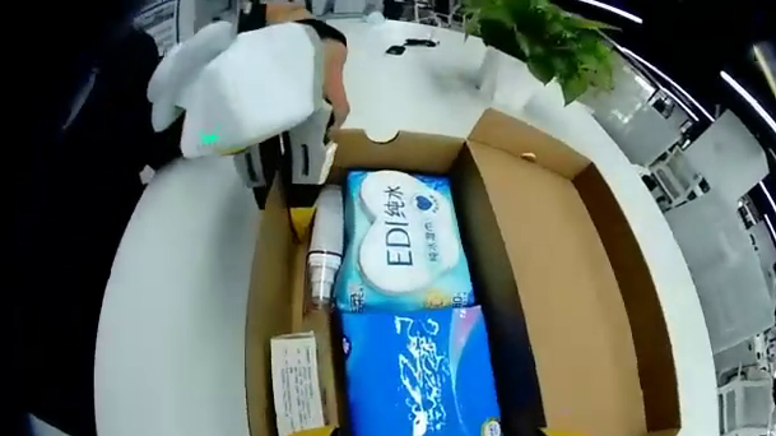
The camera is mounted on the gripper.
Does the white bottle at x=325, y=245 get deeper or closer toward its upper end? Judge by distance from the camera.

Deeper.

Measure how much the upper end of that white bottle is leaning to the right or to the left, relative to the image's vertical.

6 degrees right.

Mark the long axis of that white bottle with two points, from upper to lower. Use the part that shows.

x=333, y=185 and x=320, y=305

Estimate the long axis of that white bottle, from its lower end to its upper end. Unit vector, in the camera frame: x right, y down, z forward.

[-0.02, -0.79, 0.61]

